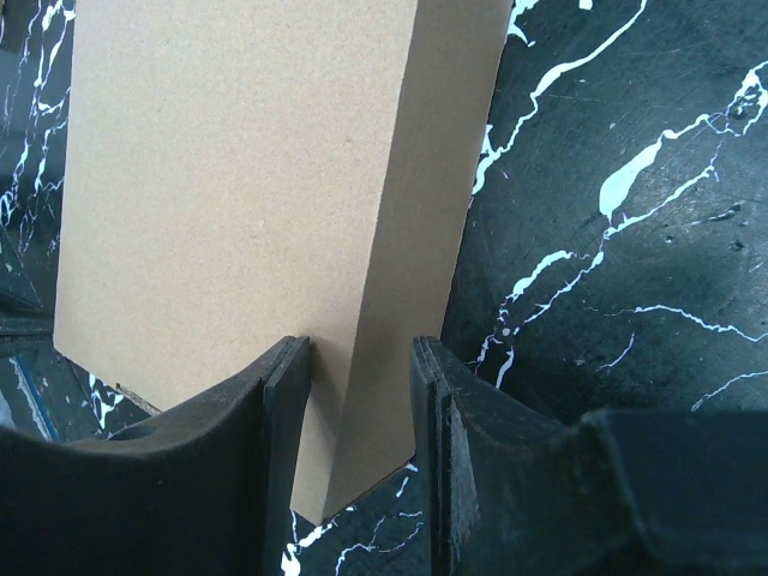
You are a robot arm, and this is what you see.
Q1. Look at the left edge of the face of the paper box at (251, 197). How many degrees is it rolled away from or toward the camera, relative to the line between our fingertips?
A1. 33° away.

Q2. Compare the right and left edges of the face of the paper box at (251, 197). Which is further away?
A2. Left.

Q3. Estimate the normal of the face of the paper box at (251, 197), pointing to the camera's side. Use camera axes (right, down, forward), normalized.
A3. (-0.52, 0.05, -0.86)

